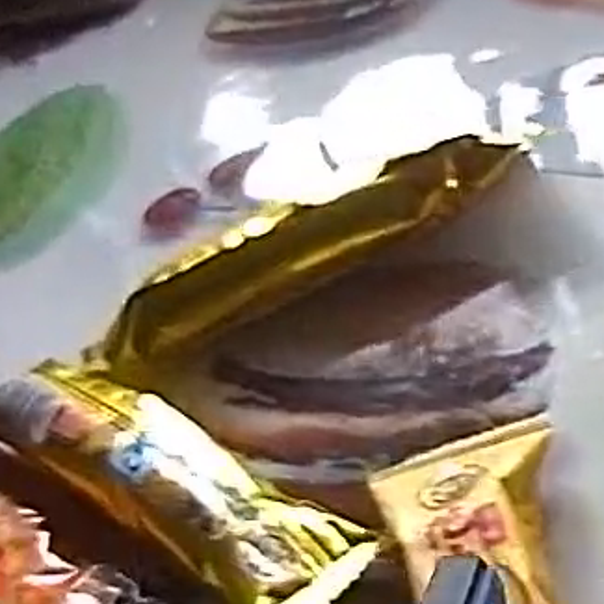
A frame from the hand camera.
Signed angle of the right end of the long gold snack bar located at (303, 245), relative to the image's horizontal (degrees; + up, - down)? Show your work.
Ends: right (519, 139); left (92, 357)
Result: 27
